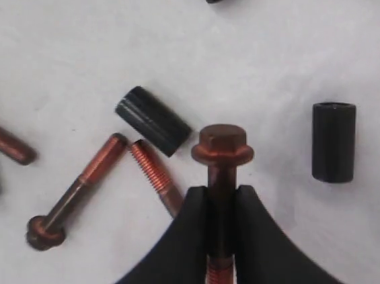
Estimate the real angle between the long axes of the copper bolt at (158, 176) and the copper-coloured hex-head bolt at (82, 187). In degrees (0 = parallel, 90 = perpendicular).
73°
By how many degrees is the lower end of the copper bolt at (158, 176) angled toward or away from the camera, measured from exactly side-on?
away by 5°
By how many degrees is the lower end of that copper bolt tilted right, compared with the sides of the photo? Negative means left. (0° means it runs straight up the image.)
32
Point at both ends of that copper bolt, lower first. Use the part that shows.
(180, 212) and (136, 141)
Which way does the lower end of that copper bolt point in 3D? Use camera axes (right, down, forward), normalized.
(0.53, 0.85, 0.04)
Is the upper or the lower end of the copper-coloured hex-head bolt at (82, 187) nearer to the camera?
upper
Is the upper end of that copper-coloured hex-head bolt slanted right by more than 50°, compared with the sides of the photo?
nope
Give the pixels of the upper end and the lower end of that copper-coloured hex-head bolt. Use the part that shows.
(124, 136) and (32, 246)
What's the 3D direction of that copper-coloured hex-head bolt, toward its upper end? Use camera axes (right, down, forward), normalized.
(0.63, -0.73, -0.27)
